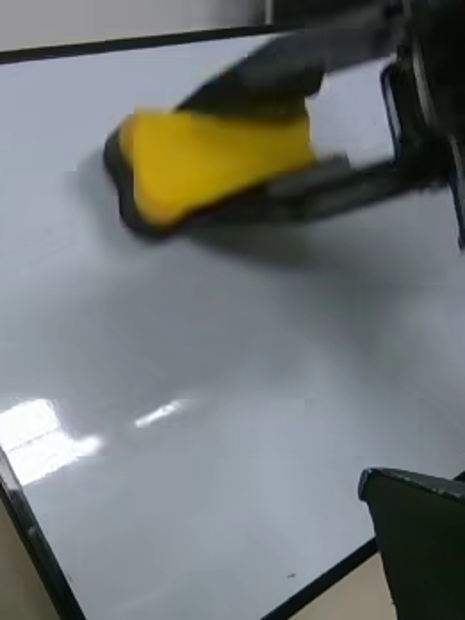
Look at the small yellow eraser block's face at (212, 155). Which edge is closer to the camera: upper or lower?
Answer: Lower.
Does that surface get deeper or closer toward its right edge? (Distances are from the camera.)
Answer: Deeper.
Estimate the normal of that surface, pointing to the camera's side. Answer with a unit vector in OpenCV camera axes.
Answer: x=0.46, y=-0.31, z=-0.84
